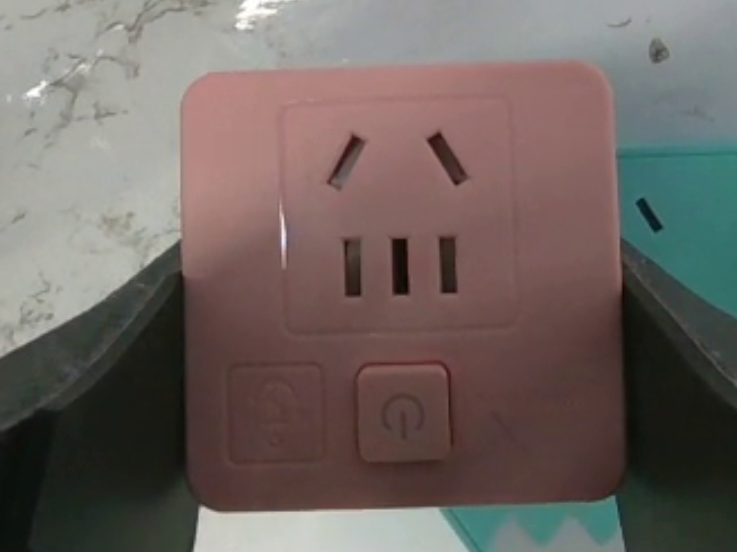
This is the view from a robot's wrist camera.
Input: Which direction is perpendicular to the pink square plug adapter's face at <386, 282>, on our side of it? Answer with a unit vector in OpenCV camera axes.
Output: x=-0.05, y=0.13, z=-0.99
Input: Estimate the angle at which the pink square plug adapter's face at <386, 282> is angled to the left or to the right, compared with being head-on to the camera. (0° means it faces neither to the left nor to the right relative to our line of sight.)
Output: left by 2 deg
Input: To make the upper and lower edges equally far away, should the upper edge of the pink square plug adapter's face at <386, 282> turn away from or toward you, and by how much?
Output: turn it away from me by 8 deg
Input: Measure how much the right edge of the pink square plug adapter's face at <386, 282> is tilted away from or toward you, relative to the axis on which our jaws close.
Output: 0 deg
